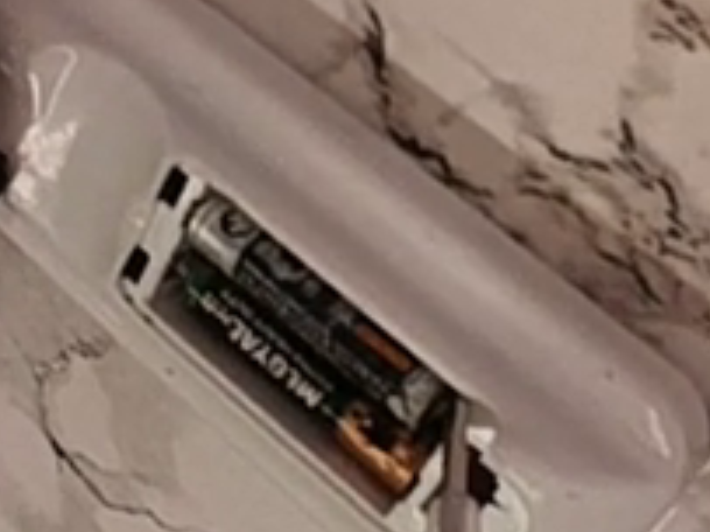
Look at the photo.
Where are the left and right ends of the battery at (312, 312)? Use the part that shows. (193, 211) and (432, 412)
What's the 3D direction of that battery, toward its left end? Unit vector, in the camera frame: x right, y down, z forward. x=-0.76, y=-0.62, z=0.21
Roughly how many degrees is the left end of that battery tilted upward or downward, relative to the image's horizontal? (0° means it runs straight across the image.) 40 degrees up
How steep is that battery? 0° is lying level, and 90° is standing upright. 5 degrees
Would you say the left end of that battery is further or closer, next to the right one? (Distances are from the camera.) further
